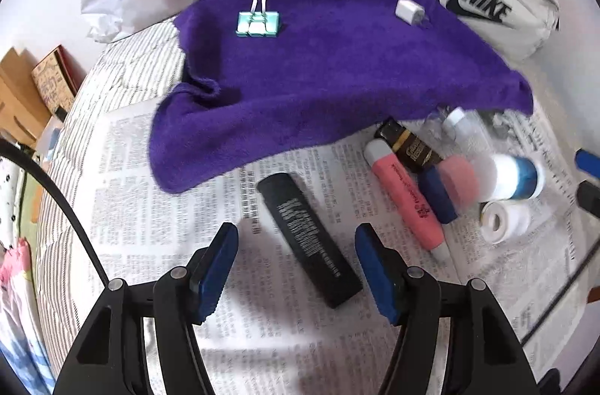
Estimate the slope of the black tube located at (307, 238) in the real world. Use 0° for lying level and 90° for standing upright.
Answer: 0°
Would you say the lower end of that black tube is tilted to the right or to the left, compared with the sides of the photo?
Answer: to the right
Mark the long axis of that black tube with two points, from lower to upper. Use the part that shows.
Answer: (347, 301) and (270, 174)
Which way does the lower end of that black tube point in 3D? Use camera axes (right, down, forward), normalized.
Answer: [0.50, 0.82, -0.28]
